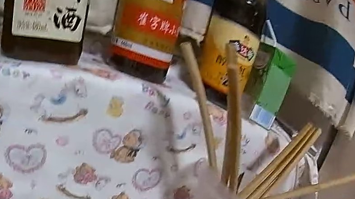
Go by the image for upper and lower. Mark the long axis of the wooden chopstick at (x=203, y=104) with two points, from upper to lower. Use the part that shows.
(x=184, y=42) and (x=214, y=169)

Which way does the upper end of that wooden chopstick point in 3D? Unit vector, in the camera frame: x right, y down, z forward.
x=-0.22, y=-0.87, z=-0.44

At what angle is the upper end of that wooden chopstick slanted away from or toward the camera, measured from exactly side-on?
Toward by 30 degrees

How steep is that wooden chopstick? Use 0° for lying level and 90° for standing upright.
53 degrees

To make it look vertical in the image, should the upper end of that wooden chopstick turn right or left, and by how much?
Turn it right by 13 degrees

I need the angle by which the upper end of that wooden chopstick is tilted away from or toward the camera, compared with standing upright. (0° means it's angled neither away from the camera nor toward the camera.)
Toward by 25 degrees

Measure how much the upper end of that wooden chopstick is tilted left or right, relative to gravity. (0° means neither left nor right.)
Left by 31 degrees

